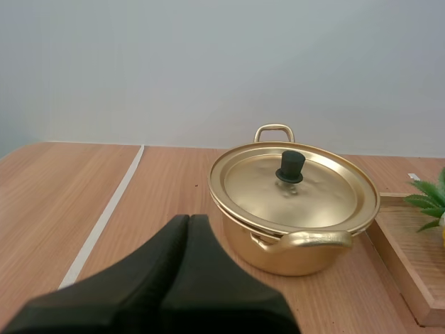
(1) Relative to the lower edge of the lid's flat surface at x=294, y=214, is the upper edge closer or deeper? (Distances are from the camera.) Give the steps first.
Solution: Normal (right, down, forward): (0.03, -0.86, -0.52)
Result: deeper
